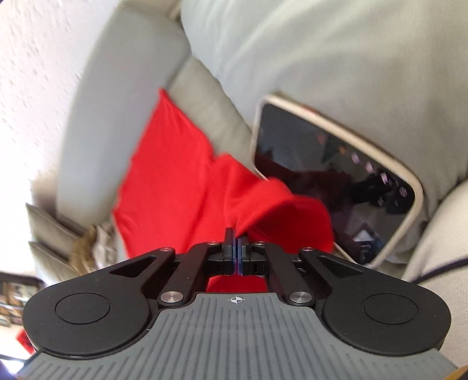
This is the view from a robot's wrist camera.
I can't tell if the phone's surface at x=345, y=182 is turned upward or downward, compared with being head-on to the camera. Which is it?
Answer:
downward
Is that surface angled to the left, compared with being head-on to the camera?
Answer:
yes
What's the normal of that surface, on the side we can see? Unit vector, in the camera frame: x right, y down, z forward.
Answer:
x=-0.86, y=0.21, z=-0.46
